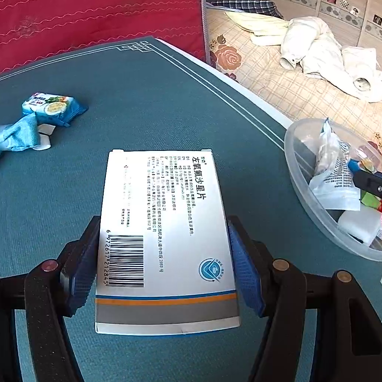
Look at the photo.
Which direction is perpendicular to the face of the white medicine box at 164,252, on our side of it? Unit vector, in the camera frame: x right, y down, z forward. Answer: [0.13, -0.50, -0.86]
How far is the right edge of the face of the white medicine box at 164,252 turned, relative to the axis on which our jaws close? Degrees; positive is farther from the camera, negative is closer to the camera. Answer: 2
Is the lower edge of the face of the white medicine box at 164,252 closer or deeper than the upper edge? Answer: closer
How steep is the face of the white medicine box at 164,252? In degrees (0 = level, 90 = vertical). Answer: 6 degrees
